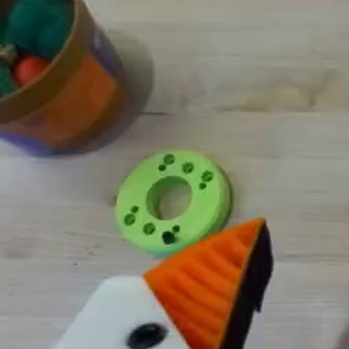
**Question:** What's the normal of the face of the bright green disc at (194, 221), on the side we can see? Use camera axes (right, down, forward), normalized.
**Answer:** (-0.40, -0.38, -0.83)

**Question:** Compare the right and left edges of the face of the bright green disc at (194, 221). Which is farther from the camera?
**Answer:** left

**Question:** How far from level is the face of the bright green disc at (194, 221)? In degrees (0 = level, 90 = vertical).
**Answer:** 1 degree

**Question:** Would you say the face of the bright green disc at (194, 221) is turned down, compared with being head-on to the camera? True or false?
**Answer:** false

